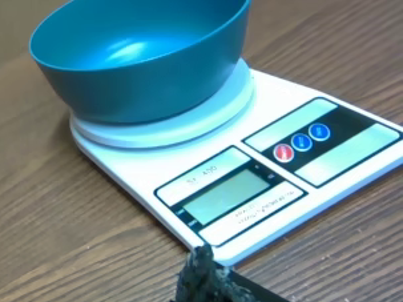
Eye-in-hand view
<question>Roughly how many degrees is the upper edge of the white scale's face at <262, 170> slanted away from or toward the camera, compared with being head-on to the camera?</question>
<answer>43 degrees away from the camera</answer>
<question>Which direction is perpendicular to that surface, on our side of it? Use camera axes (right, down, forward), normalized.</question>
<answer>(-0.03, -0.71, -0.71)</answer>
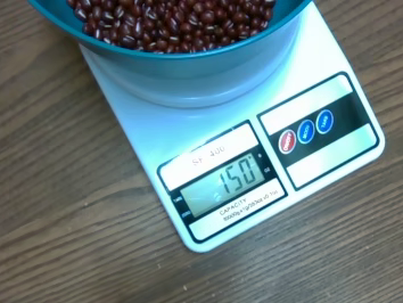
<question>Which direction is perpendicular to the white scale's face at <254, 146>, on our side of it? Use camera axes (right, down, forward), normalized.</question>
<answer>(0.02, -0.14, -0.99)</answer>
